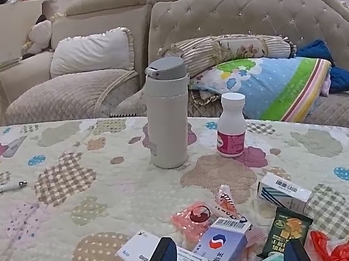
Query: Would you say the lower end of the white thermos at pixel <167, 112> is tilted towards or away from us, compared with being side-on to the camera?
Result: Away.
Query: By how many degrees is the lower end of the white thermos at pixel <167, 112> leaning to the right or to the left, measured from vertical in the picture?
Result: 3 degrees right.
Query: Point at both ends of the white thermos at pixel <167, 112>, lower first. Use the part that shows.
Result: <170, 168> and <165, 57>
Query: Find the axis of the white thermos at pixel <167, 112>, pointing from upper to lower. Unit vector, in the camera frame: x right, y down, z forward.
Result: [0.05, 0.88, 0.47]
